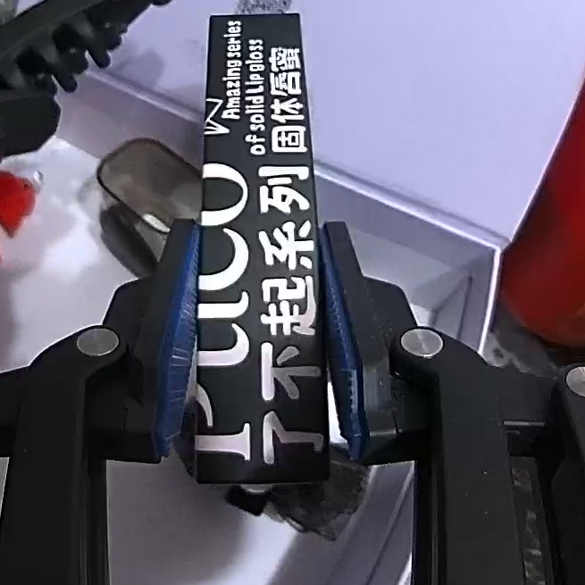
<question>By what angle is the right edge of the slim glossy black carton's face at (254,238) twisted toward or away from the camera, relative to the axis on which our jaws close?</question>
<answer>2° toward</answer>
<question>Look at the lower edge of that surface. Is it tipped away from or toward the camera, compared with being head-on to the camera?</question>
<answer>Toward</answer>
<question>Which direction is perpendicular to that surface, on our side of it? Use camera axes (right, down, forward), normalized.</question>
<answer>(0.02, -0.27, -0.96)</answer>
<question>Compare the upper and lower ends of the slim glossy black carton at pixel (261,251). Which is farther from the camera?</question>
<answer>Upper</answer>
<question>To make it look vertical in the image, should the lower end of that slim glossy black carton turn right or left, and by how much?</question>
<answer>Turn it 1° right</answer>
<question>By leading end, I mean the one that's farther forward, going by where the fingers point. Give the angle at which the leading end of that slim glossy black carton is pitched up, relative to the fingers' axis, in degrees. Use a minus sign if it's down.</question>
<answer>38</answer>
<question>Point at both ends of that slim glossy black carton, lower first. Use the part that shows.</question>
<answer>(257,487) and (264,12)</answer>
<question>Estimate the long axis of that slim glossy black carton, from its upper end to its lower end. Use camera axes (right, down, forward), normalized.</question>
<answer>(0.01, 0.96, -0.27)</answer>
